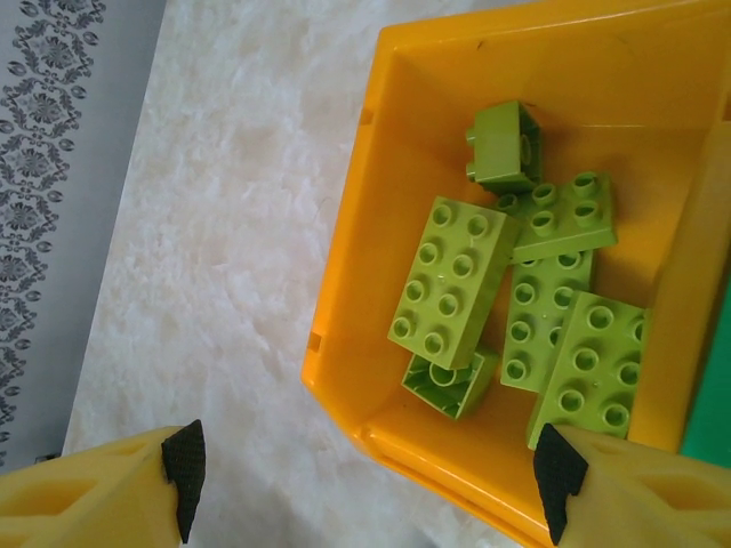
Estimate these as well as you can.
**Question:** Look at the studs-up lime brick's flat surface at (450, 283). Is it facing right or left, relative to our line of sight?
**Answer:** Left

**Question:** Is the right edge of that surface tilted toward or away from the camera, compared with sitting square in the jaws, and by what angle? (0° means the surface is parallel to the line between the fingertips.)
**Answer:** 36 deg toward the camera

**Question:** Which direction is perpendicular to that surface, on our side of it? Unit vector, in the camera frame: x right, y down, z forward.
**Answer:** (-0.58, -0.12, -0.80)

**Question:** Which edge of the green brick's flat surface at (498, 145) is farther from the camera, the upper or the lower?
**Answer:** The upper edge

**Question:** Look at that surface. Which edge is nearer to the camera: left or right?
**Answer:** The right edge

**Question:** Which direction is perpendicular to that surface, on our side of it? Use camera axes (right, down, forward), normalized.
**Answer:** (-0.62, -0.11, -0.78)

